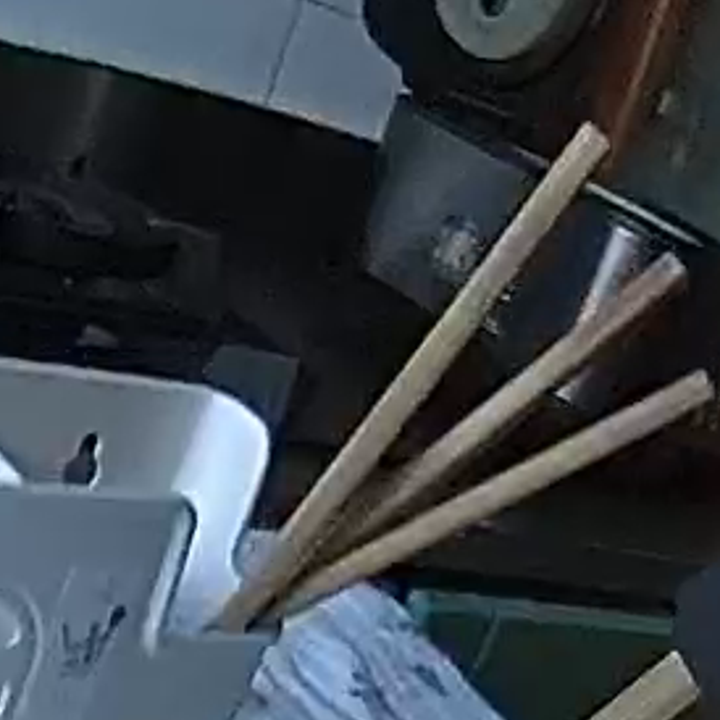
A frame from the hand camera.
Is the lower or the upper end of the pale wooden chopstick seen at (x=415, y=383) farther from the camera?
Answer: lower
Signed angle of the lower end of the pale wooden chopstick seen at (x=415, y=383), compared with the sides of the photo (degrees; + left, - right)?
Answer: 36
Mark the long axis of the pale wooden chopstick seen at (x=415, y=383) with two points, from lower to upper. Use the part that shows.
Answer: (x=224, y=635) and (x=597, y=129)
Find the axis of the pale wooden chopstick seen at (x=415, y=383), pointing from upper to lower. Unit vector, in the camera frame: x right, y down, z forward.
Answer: [-0.59, 0.79, 0.18]
